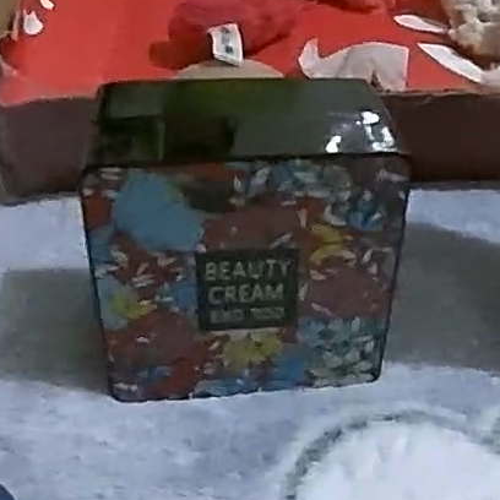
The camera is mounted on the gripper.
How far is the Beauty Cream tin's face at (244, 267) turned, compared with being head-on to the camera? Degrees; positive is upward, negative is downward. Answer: -36
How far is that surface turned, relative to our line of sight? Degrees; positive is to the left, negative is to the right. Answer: -7
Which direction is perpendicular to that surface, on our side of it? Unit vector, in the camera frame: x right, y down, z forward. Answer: (0.11, 0.57, -0.82)
